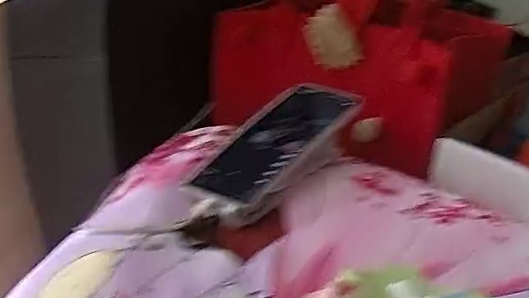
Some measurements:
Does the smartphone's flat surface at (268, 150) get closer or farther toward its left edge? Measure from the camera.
Farther
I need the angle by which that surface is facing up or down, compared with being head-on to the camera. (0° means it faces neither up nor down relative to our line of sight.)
52° up
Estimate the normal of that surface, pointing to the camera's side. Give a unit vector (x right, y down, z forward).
(-0.17, -0.78, -0.61)
